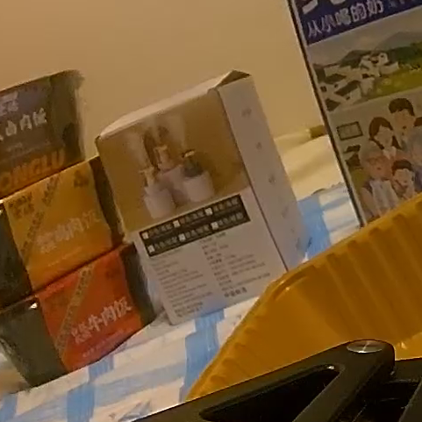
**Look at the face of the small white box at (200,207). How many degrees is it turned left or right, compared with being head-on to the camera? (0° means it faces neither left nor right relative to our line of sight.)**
19 deg left.

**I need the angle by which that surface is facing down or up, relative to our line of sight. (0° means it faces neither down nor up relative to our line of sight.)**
15 deg down.

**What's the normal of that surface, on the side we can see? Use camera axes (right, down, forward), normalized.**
x=-0.31, y=0.26, z=-0.92

